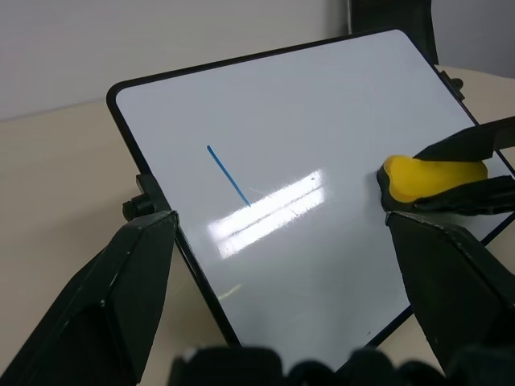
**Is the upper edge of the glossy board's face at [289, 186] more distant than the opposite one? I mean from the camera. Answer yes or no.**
Yes

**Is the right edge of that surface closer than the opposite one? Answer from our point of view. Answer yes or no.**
No

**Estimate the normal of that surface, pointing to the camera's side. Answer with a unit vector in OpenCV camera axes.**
x=0.31, y=-0.39, z=-0.87

